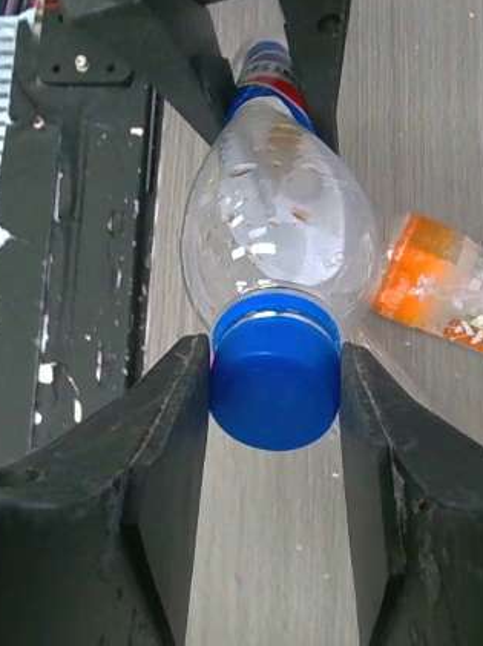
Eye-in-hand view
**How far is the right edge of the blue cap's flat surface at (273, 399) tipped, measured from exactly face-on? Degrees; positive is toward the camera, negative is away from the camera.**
1

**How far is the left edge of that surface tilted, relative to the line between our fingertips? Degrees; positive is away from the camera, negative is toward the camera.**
0

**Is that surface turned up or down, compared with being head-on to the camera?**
Down

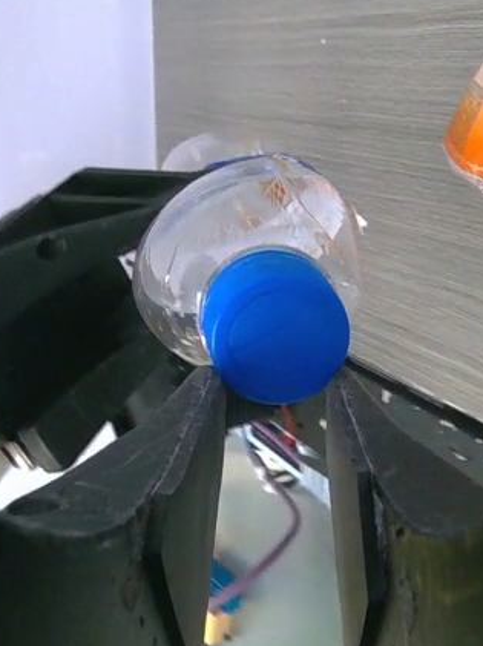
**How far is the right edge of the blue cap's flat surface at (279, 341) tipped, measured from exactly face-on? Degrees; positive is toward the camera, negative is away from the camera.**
-5

